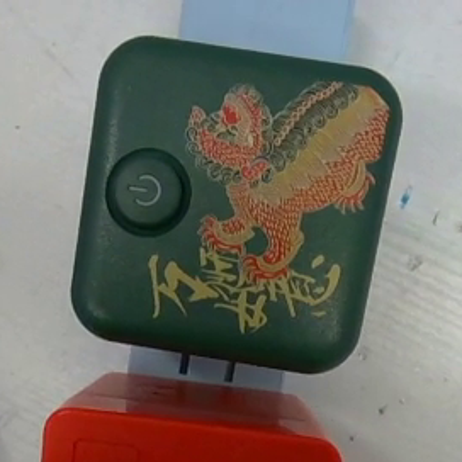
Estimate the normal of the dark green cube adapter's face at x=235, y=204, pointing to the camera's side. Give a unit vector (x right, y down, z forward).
[-0.06, -0.10, -0.99]
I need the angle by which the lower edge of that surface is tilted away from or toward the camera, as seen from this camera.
toward the camera by 8°
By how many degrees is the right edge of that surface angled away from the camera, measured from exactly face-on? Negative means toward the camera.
-3
